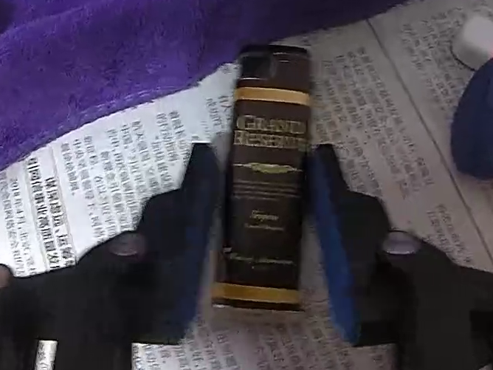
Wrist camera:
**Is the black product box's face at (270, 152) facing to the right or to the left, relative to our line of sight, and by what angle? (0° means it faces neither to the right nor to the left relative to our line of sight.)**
To the right by 5 deg.

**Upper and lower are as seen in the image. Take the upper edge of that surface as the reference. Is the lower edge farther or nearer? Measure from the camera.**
Nearer.

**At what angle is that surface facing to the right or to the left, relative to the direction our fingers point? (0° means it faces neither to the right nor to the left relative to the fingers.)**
To the right by 4 deg.

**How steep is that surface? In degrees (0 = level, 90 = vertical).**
4 deg.

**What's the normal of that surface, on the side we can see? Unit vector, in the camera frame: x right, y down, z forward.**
x=0.03, y=-0.20, z=-0.98

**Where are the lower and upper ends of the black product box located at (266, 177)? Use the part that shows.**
(258, 308) and (274, 45)

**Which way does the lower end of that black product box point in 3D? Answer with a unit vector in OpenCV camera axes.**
x=-0.07, y=0.98, z=-0.19

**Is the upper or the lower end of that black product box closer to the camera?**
The lower end.

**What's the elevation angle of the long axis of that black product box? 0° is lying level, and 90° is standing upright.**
3 deg.

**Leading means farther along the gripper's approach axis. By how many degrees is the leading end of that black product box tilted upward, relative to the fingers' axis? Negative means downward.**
46

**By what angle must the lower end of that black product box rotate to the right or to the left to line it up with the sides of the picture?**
Turn it to the right by 3 deg.

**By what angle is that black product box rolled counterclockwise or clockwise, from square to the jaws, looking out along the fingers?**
Clockwise by 5 deg.

